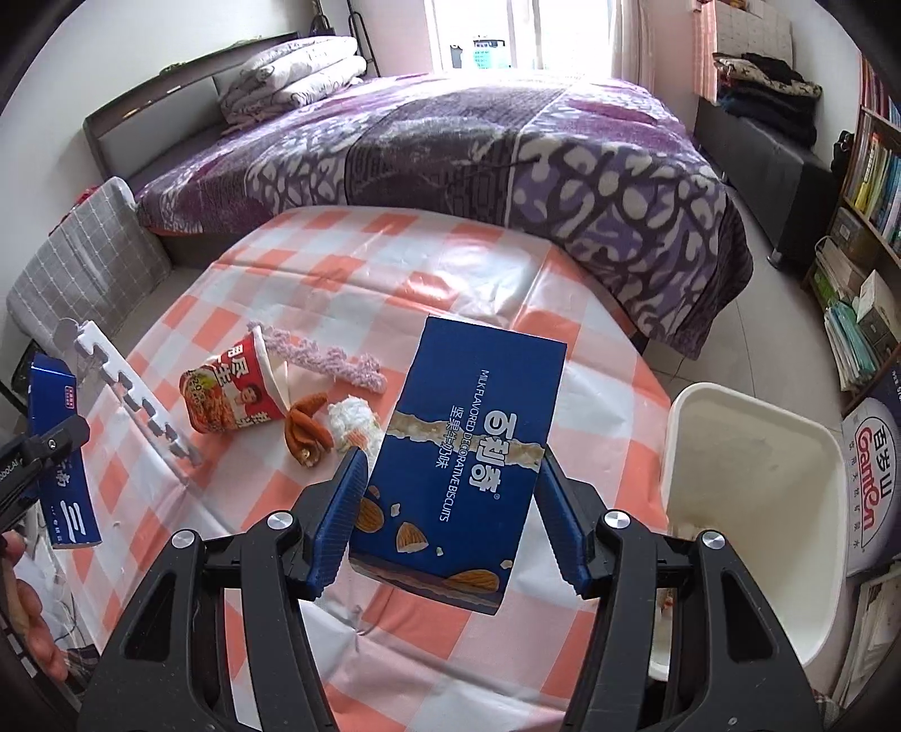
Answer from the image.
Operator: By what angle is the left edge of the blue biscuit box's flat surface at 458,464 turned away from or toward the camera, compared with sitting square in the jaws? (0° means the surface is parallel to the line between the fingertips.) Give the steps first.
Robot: Normal (right, down, forward): x=-0.15, y=-0.44, z=-0.89
Line between the fingertips: x=1.00, y=0.00, z=0.00
Result: 9 degrees away from the camera
